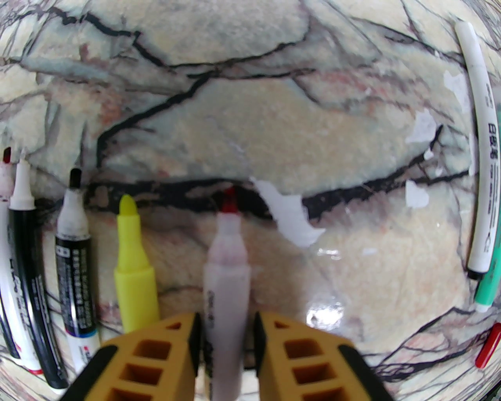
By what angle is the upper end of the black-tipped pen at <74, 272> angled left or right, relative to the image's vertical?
4° left.
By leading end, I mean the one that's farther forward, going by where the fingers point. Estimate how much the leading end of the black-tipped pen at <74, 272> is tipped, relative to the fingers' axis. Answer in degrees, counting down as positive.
-63
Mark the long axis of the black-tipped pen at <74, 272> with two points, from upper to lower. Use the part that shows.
<76, 167> and <90, 372>
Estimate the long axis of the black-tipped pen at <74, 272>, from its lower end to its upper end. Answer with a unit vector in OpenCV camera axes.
x=0.08, y=-1.00, z=-0.01
